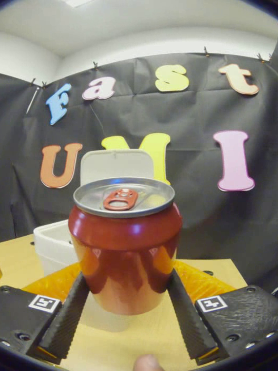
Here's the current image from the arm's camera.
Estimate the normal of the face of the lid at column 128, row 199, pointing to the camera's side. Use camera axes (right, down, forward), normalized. [-0.02, -0.92, -0.38]
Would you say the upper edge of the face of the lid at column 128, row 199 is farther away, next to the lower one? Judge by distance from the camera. Yep.
